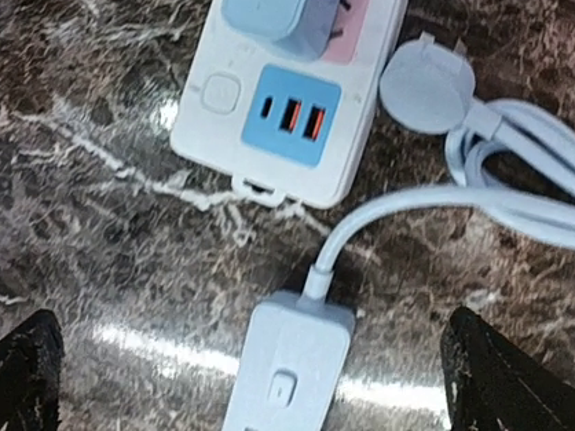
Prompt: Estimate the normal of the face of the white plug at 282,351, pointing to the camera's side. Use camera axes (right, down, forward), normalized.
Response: x=-0.28, y=0.13, z=-0.95

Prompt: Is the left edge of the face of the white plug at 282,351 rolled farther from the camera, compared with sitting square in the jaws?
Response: Yes

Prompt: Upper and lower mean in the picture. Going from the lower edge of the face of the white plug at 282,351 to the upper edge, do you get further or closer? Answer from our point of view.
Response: Closer

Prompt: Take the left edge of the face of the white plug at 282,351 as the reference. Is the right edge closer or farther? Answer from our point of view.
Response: Closer

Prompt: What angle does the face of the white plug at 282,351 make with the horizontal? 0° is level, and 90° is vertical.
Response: 1 degree

